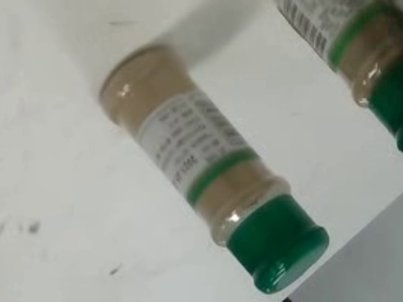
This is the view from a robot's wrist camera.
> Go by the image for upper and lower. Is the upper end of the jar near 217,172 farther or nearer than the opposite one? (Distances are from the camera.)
farther
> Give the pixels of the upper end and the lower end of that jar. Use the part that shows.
122,61 and 304,272
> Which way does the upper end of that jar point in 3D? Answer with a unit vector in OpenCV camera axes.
[-0.60, -0.70, 0.39]
